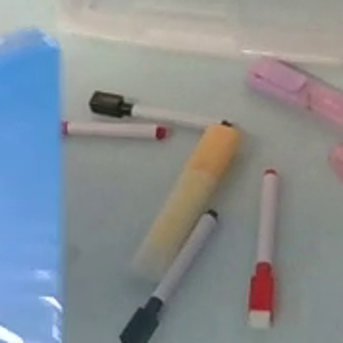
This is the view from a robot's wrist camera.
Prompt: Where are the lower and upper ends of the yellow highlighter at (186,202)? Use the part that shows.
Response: (143,277) and (231,124)

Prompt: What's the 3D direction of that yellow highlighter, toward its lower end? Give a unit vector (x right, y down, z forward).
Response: x=-0.45, y=0.80, z=-0.40

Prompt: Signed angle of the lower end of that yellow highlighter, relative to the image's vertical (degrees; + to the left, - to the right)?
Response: 30

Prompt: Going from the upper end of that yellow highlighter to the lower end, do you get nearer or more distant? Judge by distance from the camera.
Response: nearer

